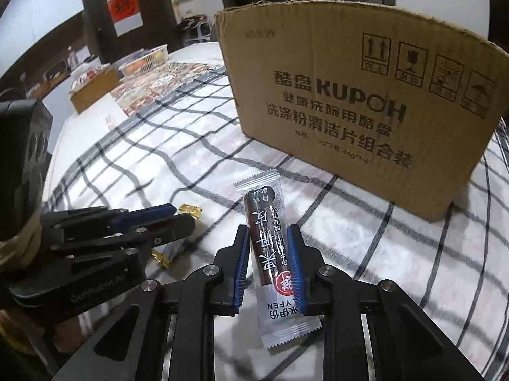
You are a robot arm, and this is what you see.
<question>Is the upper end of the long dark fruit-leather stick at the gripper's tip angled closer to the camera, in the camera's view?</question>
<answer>no</answer>
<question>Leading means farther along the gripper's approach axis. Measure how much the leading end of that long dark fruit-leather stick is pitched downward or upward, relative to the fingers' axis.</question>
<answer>up by 38°</answer>
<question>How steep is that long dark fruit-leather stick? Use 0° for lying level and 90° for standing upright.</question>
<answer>7°</answer>
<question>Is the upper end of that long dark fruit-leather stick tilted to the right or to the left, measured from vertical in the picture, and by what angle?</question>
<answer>left by 8°</answer>
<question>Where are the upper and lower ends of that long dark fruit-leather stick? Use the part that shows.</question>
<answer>(260, 171) and (285, 351)</answer>
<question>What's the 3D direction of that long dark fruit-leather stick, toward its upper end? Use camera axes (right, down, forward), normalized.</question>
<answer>(-0.09, -0.83, 0.55)</answer>
